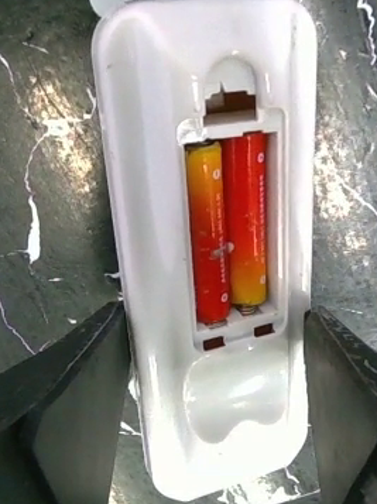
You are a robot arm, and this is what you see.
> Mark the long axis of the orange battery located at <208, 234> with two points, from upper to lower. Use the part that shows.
<204, 143> and <213, 324>
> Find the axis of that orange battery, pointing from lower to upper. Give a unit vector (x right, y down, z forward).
(-0.06, -0.92, -0.39)
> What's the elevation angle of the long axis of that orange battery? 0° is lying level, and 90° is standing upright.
2°
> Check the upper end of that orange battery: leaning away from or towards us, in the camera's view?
towards us
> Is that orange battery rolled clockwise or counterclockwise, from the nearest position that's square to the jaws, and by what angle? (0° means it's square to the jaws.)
3° counterclockwise
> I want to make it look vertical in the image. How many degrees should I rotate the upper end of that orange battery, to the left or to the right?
turn it 3° to the right
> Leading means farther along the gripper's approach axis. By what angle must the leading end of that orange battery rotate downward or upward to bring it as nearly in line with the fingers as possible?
turn it 62° downward
